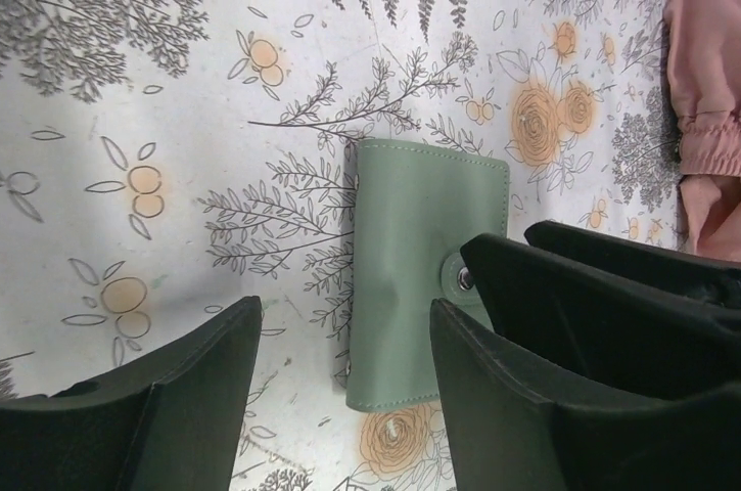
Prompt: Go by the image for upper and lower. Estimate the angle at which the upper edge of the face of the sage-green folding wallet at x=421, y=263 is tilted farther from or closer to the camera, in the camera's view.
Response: closer to the camera by 4°

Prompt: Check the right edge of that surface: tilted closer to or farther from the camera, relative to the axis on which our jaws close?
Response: farther from the camera

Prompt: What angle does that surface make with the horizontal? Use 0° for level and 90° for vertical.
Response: 4°

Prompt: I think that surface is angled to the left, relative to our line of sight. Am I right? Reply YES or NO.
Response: NO

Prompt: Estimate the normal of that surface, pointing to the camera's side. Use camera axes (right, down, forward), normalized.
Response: x=0.50, y=0.03, z=-0.87

